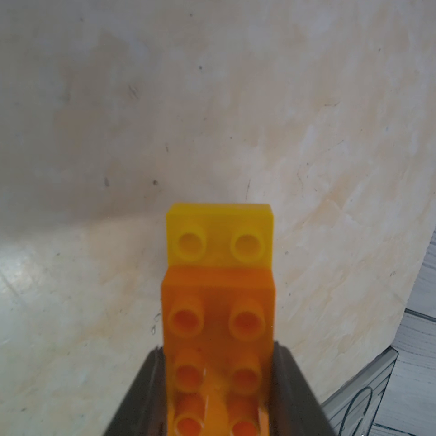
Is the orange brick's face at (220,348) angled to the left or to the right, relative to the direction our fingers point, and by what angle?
0 deg
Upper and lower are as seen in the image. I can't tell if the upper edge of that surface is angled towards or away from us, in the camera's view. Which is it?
towards us
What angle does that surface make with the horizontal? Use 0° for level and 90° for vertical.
39 deg
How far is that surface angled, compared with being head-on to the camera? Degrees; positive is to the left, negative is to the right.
0
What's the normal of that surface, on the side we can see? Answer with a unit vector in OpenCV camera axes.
(-0.01, 0.21, -0.98)
